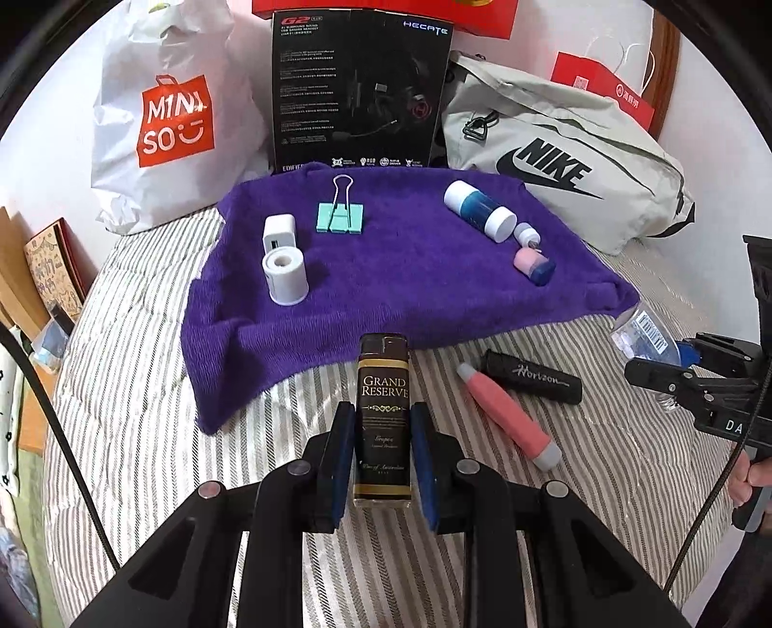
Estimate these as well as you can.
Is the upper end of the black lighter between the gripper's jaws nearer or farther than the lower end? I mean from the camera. Farther.
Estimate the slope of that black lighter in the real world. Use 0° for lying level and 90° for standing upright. 6 deg.
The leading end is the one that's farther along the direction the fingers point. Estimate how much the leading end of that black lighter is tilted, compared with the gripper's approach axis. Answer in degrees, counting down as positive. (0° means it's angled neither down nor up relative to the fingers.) -44
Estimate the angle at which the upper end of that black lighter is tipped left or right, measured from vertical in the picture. Right by 1 deg.
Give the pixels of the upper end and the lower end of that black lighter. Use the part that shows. x=383, y=333 and x=380, y=502
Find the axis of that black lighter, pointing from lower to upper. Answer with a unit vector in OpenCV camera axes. [0.01, -0.82, 0.58]
